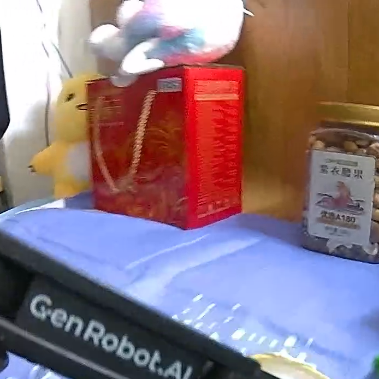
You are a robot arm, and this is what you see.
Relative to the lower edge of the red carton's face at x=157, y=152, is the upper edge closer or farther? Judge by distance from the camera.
closer
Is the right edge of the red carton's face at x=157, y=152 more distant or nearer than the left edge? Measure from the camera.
nearer
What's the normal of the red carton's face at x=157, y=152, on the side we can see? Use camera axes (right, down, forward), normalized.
(-0.67, 0.19, -0.72)
